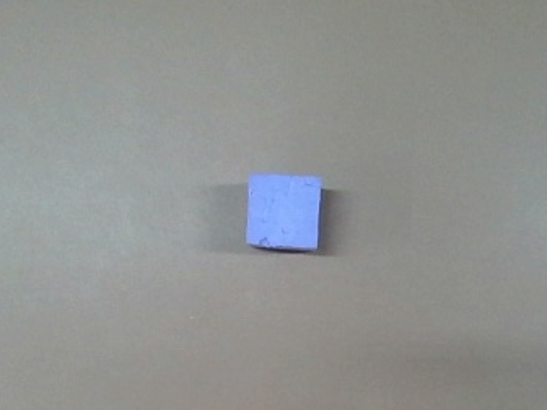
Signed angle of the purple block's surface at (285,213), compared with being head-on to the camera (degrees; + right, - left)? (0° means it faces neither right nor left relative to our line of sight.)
-2

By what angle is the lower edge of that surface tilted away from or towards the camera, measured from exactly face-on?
5° towards the camera

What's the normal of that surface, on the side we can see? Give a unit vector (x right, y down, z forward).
(-0.05, -0.09, -0.99)

